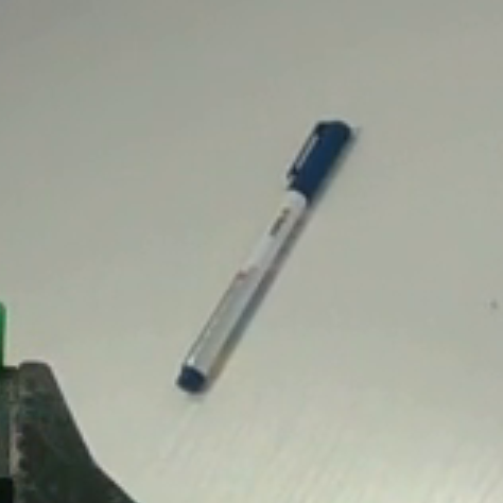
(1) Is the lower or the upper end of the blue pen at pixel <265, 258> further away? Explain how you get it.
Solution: Ends: upper <343, 121>; lower <188, 392>
Axis, lower to upper (right, down, forward): x=0.45, y=-0.79, z=0.41
Result: Upper.
